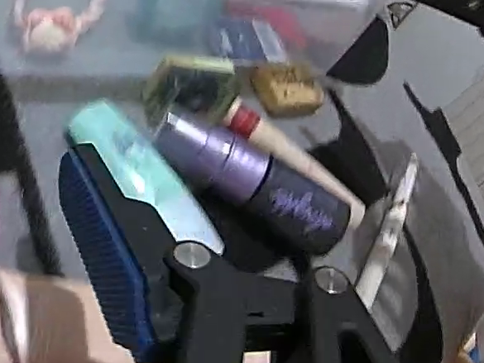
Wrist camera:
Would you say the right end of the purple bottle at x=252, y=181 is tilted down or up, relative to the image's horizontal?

down

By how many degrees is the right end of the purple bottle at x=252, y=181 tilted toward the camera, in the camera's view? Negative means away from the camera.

-15

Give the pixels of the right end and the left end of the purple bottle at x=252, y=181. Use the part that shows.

x=342, y=237 and x=159, y=126

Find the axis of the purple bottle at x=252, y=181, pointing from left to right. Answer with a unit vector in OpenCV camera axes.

(0.83, 0.50, 0.23)

